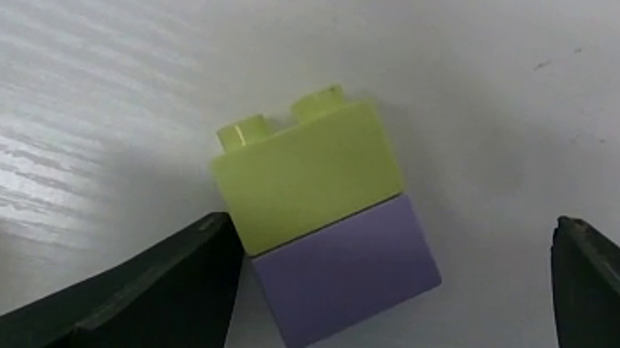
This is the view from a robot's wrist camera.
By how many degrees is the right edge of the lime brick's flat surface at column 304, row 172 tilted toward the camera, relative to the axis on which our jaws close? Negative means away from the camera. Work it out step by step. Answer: Normal (right, down, forward): [0.01, 0.00, -1.00]
Line between the fingertips: [0.99, 0.01, -0.15]
Result: -9
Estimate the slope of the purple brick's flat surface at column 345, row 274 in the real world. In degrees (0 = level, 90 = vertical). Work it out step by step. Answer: Normal (right, down, forward): [0.05, 0.12, -0.99]
Up: [0.09, 0.04, -0.99]
Result: 5 deg
